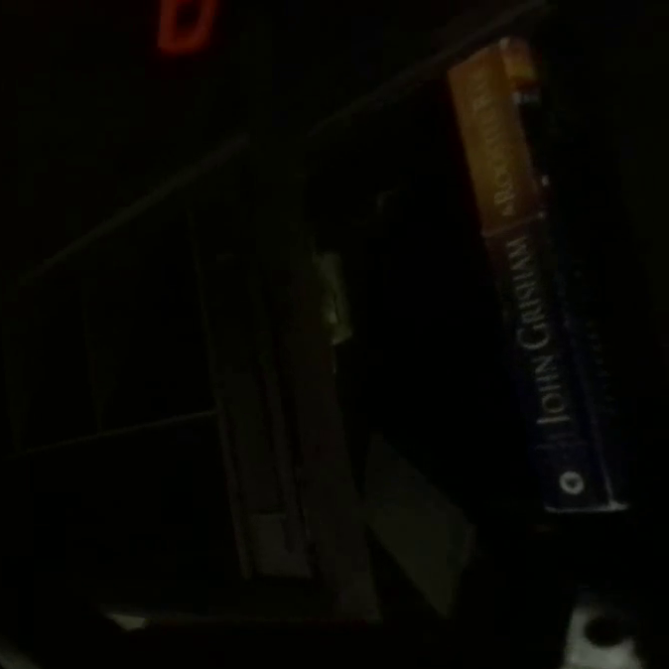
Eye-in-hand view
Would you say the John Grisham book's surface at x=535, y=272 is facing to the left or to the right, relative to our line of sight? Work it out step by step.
Normal (right, down, forward): [-0.68, 0.05, -0.73]
Result: Left.

